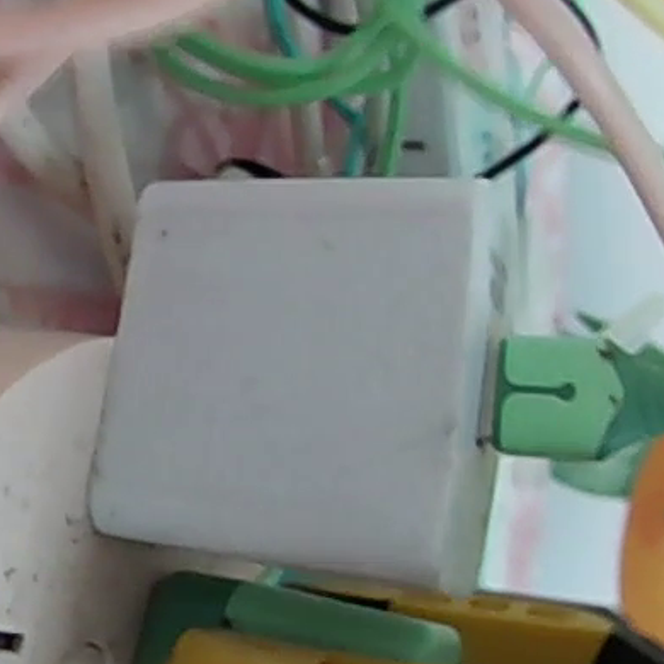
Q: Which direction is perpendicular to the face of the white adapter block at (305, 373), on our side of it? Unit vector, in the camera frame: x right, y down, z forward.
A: [-0.17, -0.22, -0.96]
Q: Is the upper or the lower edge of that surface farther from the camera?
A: upper
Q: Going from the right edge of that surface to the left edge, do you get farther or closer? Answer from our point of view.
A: farther
